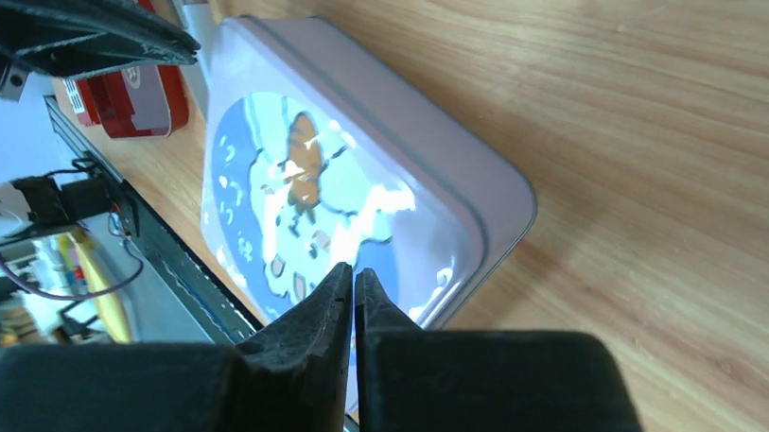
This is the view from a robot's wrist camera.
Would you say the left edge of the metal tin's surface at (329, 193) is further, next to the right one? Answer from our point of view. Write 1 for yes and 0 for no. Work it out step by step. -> Normal (right, down, forward): (-0.65, 0.32, -0.69)
Result: 1
